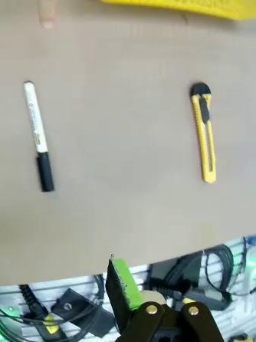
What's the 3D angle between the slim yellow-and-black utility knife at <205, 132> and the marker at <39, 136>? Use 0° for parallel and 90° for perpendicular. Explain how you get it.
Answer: Ends: lower <209, 182>; upper <197, 83>
Axis, upper to lower (right, down, forward): [0.12, 0.98, 0.18]
Other ends: upper <28, 81>; lower <48, 191>
Other axis, lower to upper: [-0.14, -0.99, -0.08]
Result: 6 degrees
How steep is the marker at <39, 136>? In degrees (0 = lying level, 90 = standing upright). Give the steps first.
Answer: Ends: lower <48, 191>; upper <28, 81>
Axis, upper to lower (right, down, forward): [0.14, 0.99, 0.08]
Up: [0.38, 0.09, -0.92]
Result: 4 degrees
